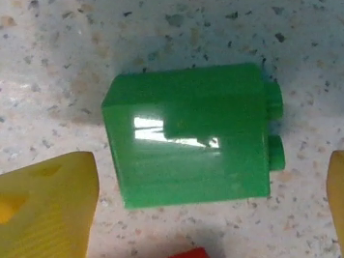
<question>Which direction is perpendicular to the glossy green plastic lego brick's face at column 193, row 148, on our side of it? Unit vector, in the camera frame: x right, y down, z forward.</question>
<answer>[-0.07, 0.55, -0.83]</answer>
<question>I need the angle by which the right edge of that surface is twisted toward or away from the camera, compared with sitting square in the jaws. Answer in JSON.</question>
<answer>{"direction": "away", "degrees": 1}</answer>
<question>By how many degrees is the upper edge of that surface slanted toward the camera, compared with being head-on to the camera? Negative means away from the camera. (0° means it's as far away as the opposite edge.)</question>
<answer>36</answer>
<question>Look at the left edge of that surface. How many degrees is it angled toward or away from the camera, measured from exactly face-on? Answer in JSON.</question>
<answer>{"direction": "away", "degrees": 1}</answer>
